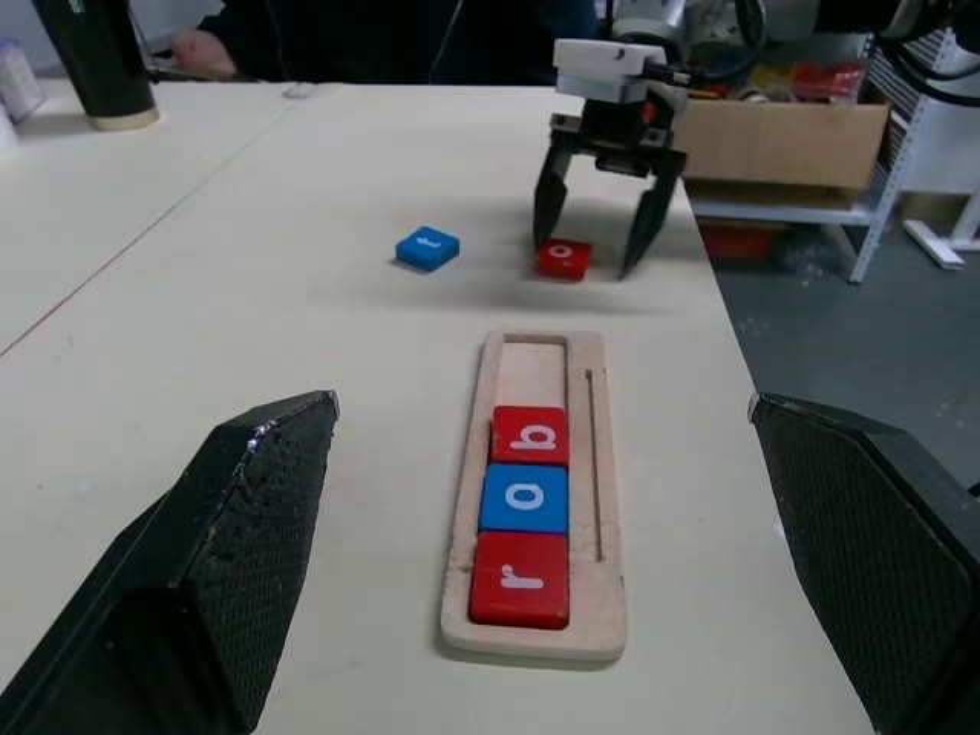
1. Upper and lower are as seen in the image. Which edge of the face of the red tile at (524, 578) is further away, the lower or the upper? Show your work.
Normal (right, down, forward): x=0.01, y=-0.77, z=-0.64
Result: the upper edge
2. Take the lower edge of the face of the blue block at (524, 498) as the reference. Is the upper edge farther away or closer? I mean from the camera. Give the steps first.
Normal (right, down, forward): x=0.01, y=-0.78, z=-0.63
Result: farther away
